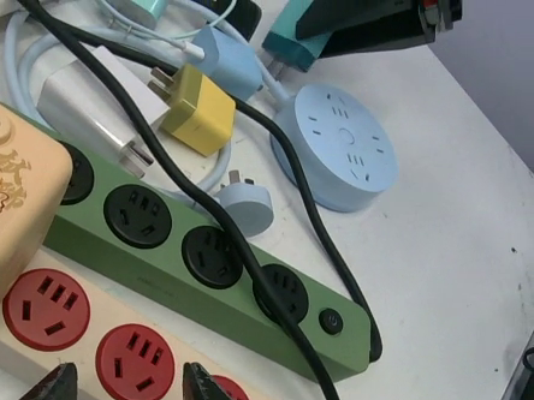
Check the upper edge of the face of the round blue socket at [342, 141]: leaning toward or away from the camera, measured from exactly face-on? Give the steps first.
Normal (right, down, forward): (0.57, -0.54, -0.62)
Result: away from the camera
